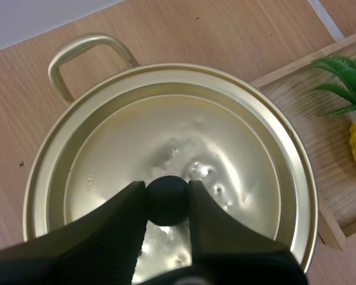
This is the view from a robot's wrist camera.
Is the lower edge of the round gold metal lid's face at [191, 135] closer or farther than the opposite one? closer
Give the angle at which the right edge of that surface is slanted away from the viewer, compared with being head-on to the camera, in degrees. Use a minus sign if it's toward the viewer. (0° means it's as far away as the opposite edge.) 0
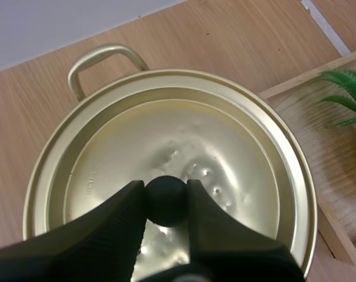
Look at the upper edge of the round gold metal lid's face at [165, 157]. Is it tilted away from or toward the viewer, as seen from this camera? away
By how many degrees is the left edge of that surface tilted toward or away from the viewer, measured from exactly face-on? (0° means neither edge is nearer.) 6 degrees away
